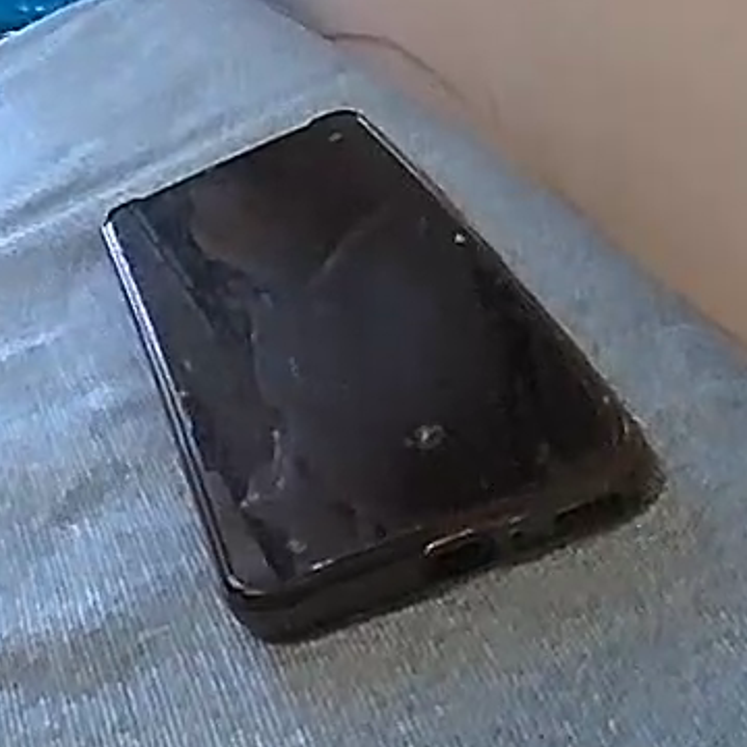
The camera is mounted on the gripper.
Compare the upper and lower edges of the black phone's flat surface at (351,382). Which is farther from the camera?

upper

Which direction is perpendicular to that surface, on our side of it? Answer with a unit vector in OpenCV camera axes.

(-0.29, -0.76, -0.58)

